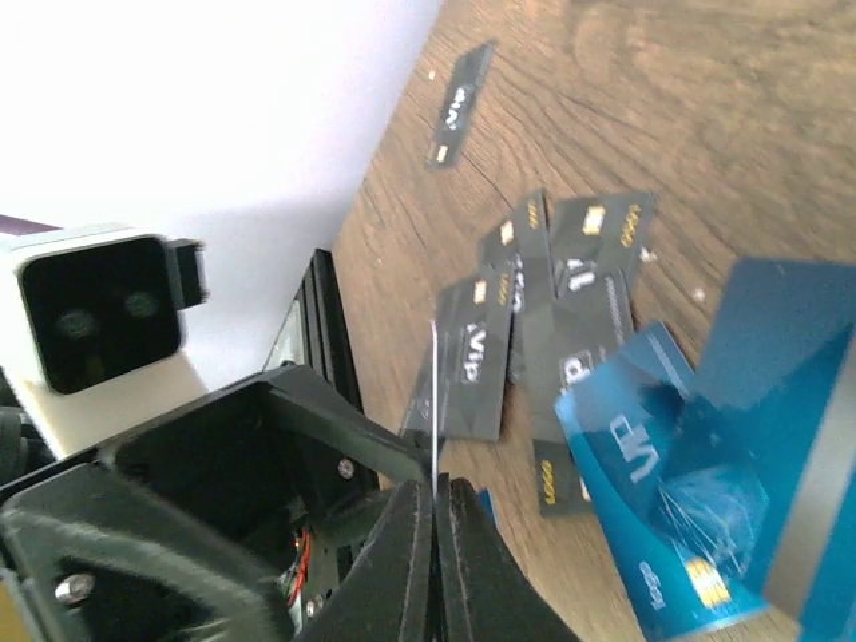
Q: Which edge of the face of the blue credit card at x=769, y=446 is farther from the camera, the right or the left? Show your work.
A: Normal (right, down, forward): (-0.86, -0.26, -0.44)
Result: The left edge.
